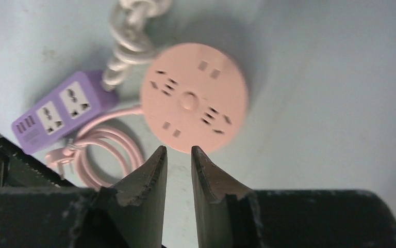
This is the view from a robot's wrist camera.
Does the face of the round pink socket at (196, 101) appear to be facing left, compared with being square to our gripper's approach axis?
Yes.
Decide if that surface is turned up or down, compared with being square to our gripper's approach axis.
Up.
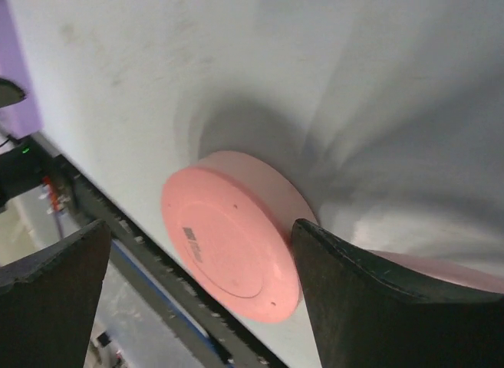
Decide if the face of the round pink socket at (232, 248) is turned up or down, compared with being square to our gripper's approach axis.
Up.
